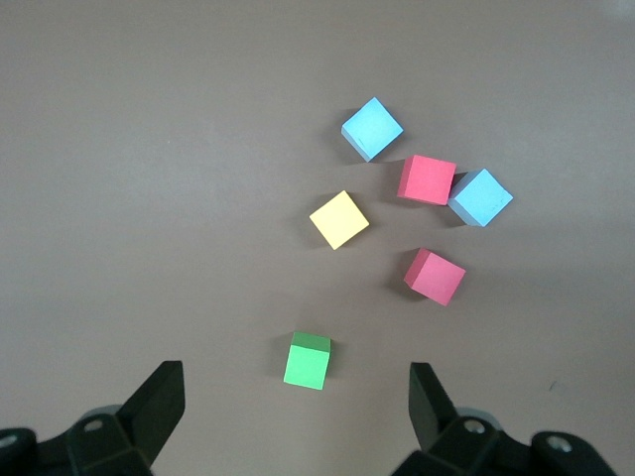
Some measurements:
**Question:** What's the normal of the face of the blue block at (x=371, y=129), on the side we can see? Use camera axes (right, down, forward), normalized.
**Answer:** (-0.01, 0.12, -0.99)

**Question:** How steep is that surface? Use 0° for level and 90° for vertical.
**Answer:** 1 degree

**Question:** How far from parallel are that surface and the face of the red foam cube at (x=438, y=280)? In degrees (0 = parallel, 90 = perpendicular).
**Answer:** 2 degrees

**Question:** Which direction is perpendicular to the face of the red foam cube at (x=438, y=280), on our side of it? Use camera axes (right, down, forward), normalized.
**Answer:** (-0.03, 0.09, -1.00)

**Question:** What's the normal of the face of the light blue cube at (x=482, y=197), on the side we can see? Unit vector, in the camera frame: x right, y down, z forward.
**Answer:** (-0.02, 0.11, -0.99)

